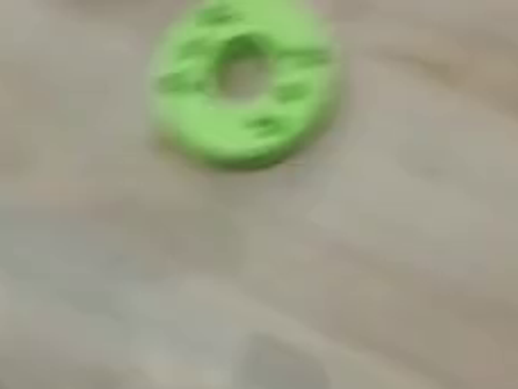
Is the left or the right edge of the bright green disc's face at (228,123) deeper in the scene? Left
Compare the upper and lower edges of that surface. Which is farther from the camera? Upper
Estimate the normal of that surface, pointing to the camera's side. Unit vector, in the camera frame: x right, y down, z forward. [-0.10, -0.33, -0.94]
